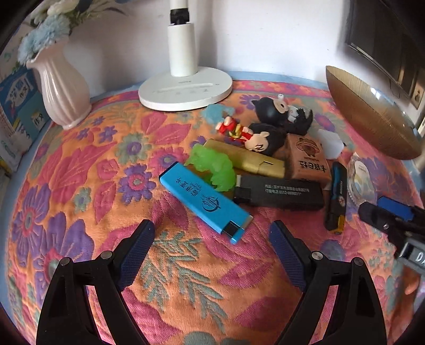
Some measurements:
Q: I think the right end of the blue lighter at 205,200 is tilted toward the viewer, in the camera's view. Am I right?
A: Yes
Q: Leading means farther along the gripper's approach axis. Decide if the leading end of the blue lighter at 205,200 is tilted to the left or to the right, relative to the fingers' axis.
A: Left
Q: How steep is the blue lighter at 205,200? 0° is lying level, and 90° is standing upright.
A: 1 degree
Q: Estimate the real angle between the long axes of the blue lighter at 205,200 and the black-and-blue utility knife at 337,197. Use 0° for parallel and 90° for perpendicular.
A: 78 degrees
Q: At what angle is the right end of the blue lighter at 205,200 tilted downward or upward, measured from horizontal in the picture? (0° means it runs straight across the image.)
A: 39 degrees down
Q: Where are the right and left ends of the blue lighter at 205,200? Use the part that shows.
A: 245,232 and 165,167
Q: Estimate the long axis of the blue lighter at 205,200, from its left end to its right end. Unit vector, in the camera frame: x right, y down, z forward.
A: x=0.75, y=0.54, z=-0.39
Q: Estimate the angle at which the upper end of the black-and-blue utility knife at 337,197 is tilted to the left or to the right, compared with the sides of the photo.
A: 5 degrees right
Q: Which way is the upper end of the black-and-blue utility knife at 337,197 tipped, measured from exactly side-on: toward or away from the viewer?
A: Away
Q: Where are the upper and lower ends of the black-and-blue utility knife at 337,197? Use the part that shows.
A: 339,161 and 332,232
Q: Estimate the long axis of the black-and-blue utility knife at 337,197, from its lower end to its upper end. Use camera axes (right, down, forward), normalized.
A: x=0.49, y=-0.72, z=0.49
